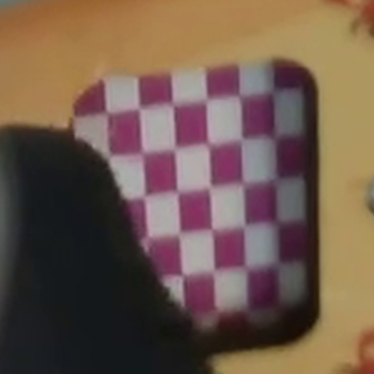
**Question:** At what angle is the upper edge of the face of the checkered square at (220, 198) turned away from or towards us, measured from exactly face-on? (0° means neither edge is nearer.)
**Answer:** towards us by 30 degrees

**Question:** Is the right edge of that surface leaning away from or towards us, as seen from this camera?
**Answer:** away from us

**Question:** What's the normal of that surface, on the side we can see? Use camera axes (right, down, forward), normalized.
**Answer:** [0.25, 0.48, -0.84]

